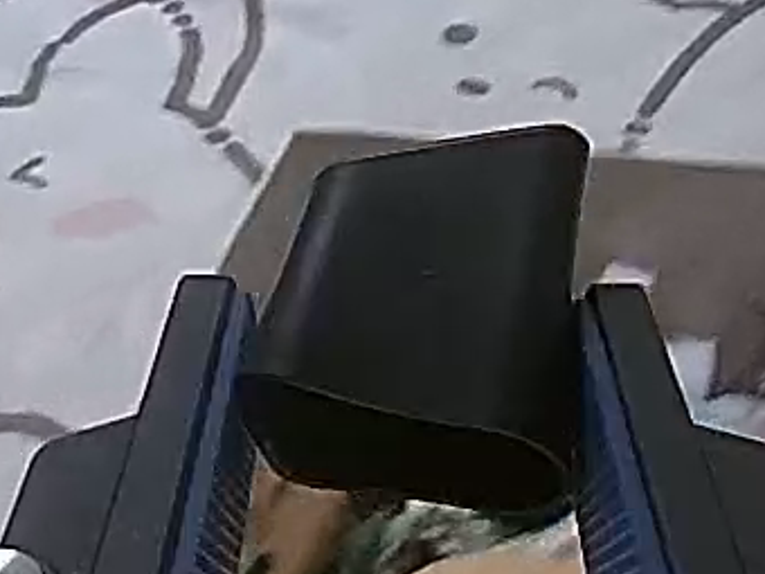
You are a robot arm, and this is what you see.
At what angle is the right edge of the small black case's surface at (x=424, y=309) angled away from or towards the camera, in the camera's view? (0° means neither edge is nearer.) towards by 3 degrees
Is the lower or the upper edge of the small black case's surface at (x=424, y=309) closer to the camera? lower
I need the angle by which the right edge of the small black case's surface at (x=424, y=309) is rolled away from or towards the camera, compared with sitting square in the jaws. towards by 4 degrees
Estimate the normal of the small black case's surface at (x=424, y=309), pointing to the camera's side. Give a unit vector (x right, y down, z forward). [-0.08, -0.51, -0.86]
